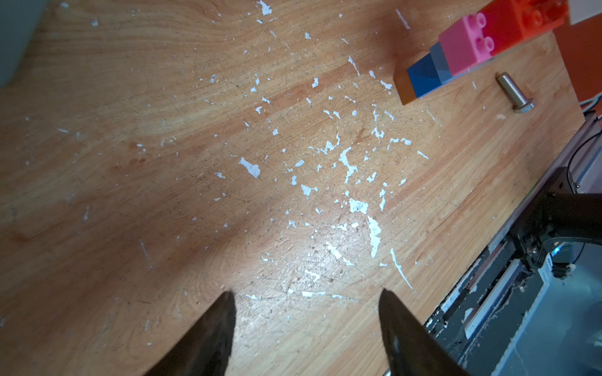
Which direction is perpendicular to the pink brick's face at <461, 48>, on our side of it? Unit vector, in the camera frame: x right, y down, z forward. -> (-0.89, 0.43, -0.17)
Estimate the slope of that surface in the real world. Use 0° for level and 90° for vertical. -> 80°.
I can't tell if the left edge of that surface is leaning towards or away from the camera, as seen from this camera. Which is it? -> Away.
